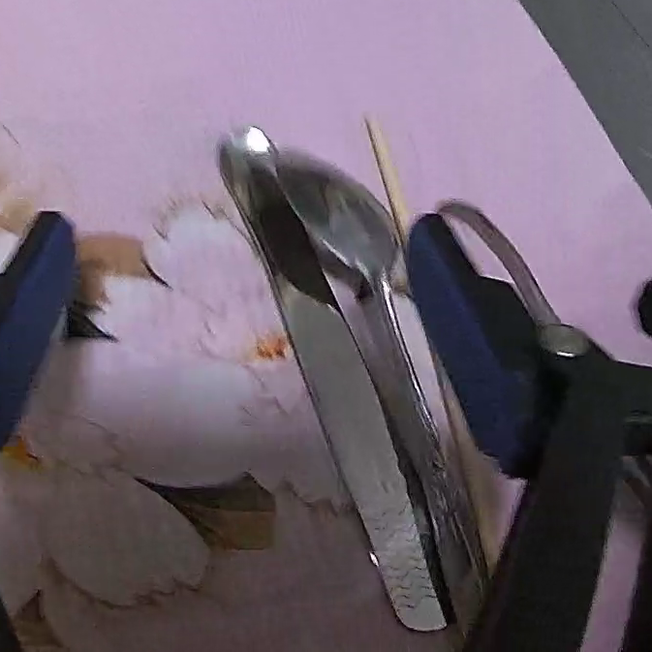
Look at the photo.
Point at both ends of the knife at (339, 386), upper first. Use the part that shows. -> (241, 132) and (438, 630)
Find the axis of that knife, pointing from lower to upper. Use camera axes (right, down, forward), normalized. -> x=-0.35, y=-0.90, z=0.26
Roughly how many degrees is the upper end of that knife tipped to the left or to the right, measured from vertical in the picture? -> 22 degrees left
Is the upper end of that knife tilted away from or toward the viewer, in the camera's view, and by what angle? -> 11 degrees away
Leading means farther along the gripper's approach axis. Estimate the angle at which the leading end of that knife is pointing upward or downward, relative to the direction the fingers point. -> 31 degrees up
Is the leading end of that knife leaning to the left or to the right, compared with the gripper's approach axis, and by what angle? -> 19 degrees left
